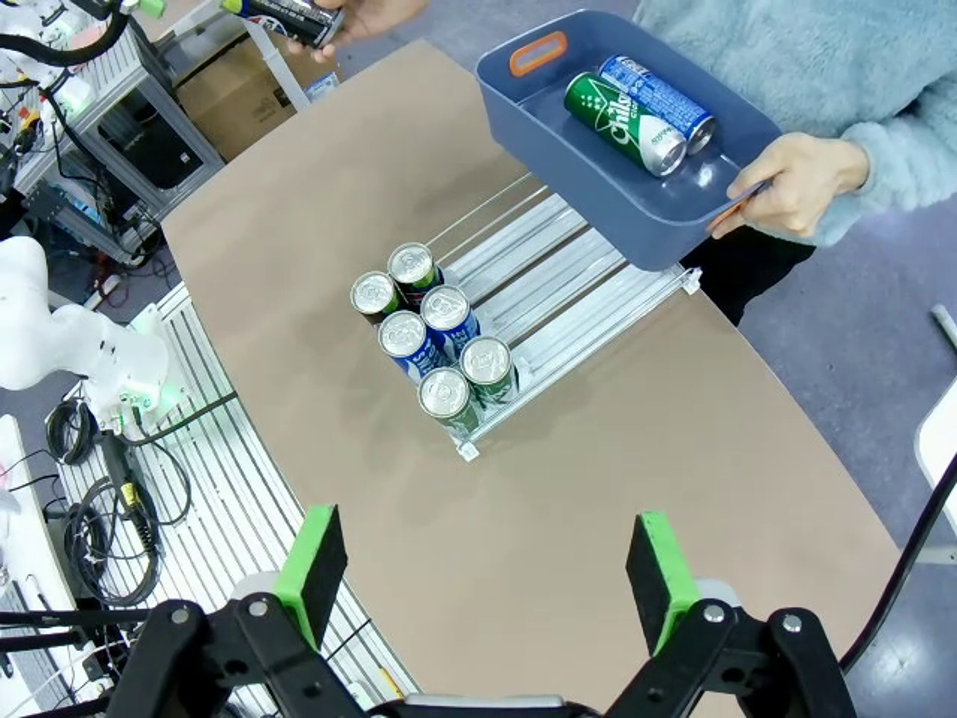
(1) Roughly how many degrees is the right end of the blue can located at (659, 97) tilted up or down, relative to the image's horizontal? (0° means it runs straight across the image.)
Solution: Down by 34°.
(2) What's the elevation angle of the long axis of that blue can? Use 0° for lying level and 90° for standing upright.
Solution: 1°.
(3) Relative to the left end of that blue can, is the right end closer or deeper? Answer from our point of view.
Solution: Closer.
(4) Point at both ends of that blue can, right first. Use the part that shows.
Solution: (713, 135) and (604, 61)
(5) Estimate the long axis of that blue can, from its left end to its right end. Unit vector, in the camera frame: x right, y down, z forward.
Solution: x=0.64, y=0.70, z=-0.32
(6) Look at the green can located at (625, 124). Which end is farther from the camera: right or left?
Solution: The left end.
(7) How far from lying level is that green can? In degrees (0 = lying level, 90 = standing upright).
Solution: 3°.
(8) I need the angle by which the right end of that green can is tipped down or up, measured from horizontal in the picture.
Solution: Down by 34°.
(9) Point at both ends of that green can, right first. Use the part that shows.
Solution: (680, 163) and (567, 87)
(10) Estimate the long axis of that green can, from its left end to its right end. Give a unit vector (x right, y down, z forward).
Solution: x=0.65, y=0.68, z=-0.35
